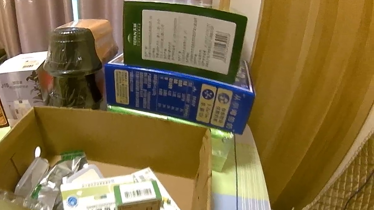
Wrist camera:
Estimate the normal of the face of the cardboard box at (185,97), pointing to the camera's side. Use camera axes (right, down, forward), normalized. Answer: [-0.18, 0.45, -0.87]
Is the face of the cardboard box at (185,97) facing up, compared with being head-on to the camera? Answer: no
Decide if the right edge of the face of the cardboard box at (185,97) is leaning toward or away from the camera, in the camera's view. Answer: toward
